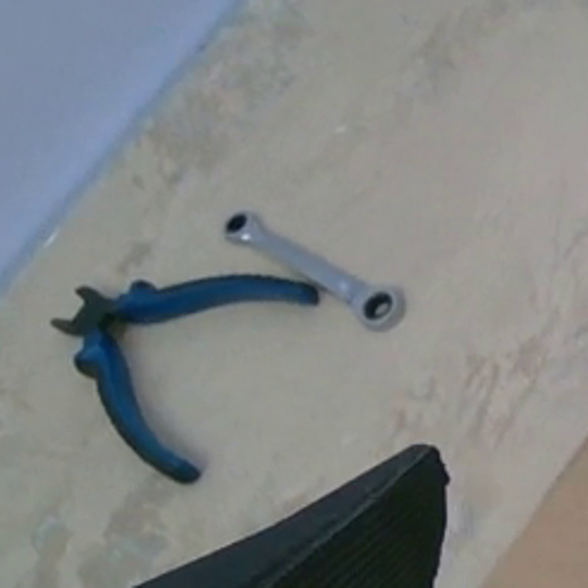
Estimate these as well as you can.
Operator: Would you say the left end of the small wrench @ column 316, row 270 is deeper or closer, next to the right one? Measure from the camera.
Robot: Deeper
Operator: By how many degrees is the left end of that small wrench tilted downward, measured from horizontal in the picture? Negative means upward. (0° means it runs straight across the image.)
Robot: -31
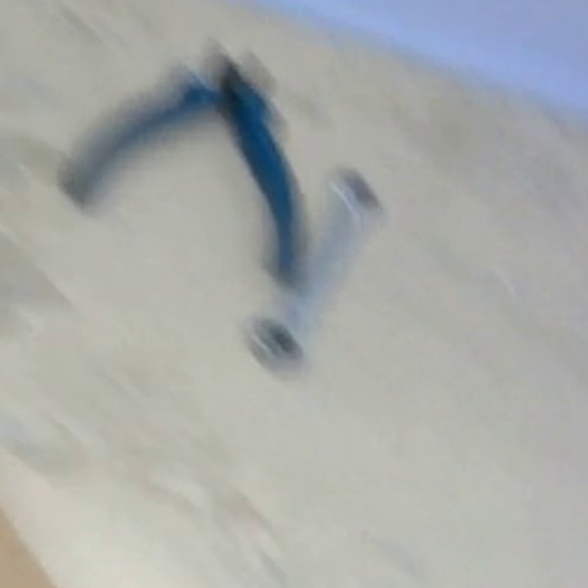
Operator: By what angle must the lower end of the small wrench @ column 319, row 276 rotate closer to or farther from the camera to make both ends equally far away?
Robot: Turn it 49° farther from the camera
